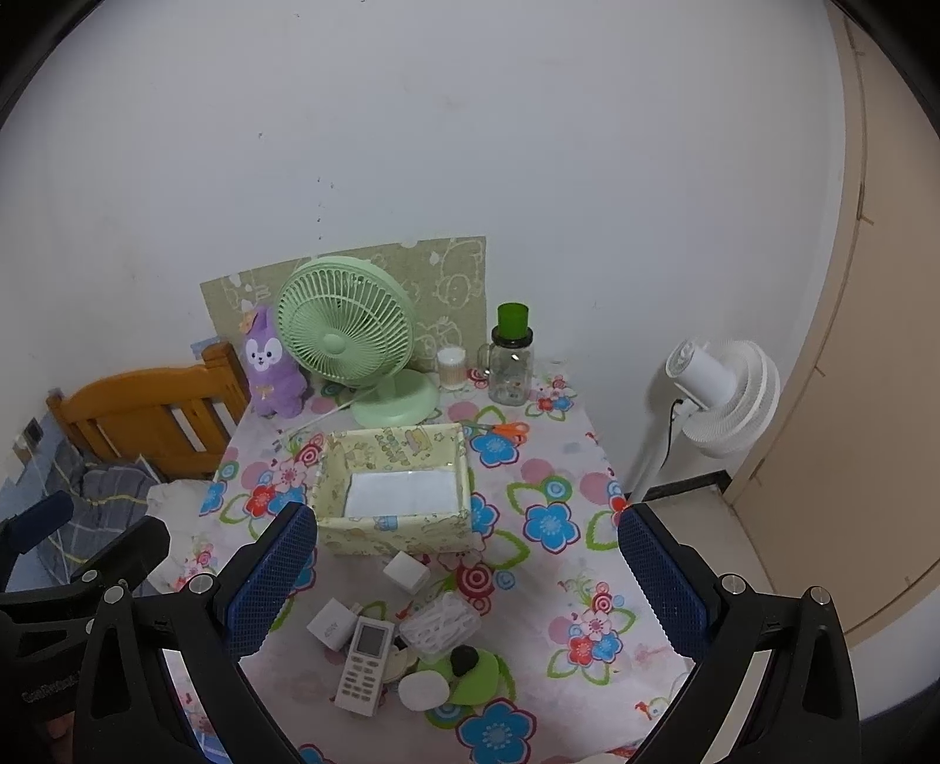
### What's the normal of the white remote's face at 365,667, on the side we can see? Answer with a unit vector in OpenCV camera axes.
x=-0.03, y=-0.80, z=-0.60

